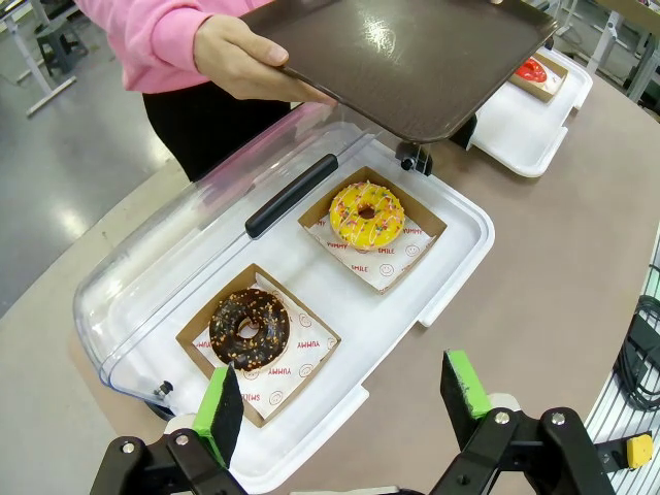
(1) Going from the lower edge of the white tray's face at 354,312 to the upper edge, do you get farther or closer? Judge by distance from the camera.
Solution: Farther.
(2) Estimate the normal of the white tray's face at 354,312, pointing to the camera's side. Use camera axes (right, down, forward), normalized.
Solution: (-0.04, -0.47, -0.88)
